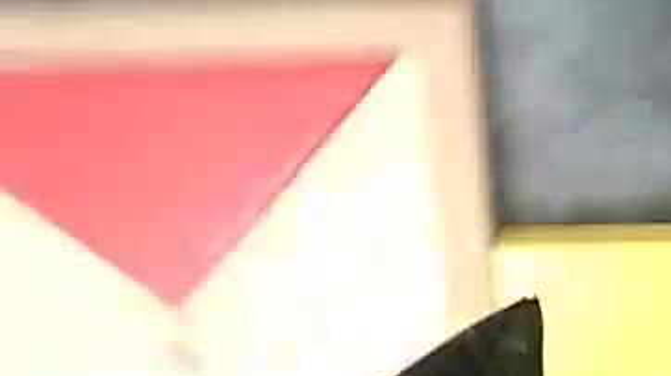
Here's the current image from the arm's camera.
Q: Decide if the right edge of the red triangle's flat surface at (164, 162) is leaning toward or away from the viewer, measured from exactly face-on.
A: Toward the viewer.
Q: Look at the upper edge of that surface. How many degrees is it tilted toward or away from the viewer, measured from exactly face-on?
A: 28 deg toward the viewer.
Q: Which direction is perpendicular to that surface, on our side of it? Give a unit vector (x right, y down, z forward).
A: (-0.35, 0.43, -0.83)
